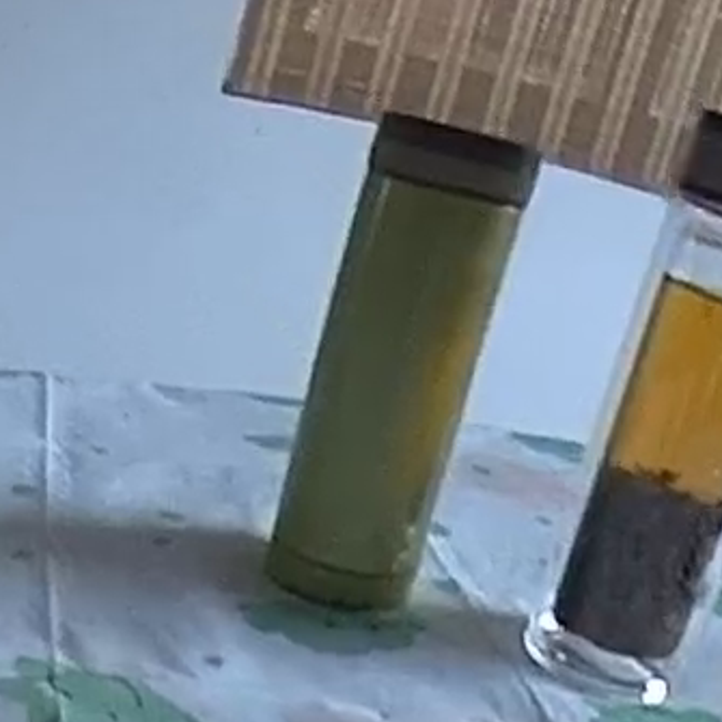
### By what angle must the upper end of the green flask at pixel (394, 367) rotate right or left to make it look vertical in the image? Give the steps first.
Ends: upper (459, 127); lower (335, 609)
Result: Turn it left by 14°

